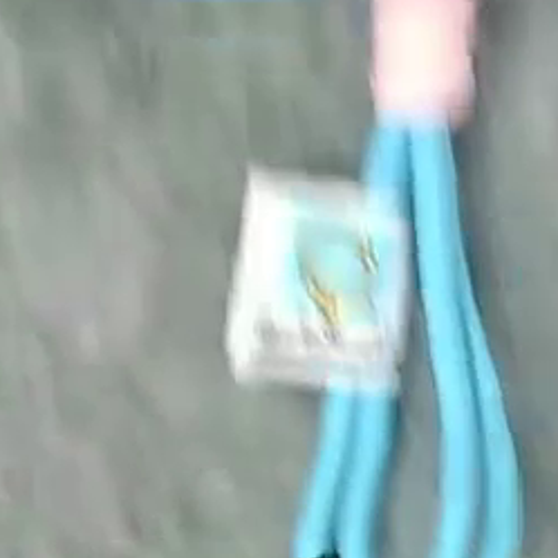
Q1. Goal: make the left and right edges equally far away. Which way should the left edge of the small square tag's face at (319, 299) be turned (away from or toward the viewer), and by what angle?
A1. turn it 3 degrees toward the viewer

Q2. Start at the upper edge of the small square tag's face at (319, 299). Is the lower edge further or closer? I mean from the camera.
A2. further

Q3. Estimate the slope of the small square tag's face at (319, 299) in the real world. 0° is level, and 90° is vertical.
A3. 7 degrees

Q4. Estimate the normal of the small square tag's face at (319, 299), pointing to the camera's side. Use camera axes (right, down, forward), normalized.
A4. x=-0.08, y=0.22, z=-0.97

